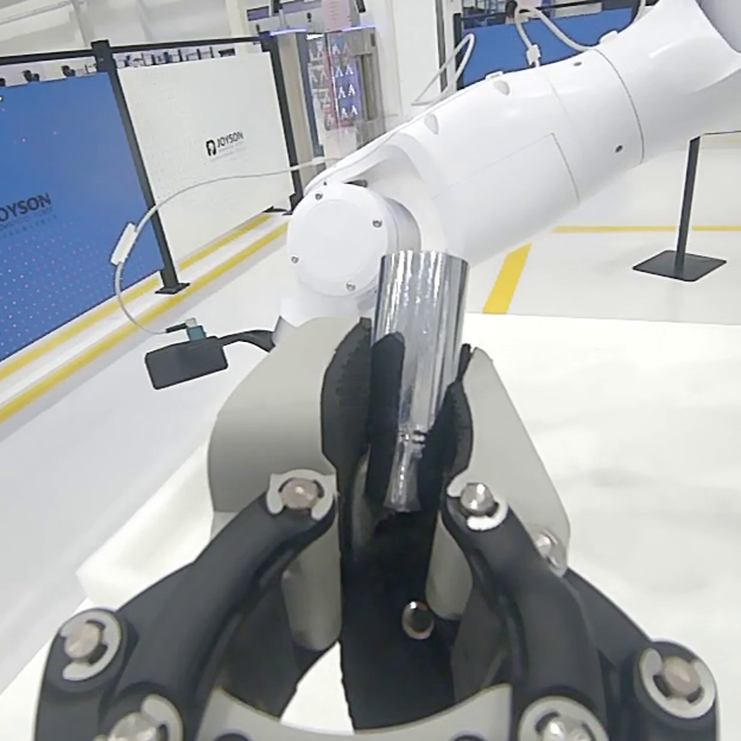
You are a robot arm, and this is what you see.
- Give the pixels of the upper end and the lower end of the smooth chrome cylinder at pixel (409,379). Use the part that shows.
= (423,250) and (393,510)
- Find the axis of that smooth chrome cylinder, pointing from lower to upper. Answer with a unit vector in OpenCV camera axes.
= (0.13, -0.97, 0.20)
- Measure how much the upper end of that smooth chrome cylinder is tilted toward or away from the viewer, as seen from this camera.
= 11 degrees away
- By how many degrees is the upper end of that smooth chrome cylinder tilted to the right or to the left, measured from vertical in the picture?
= 7 degrees right
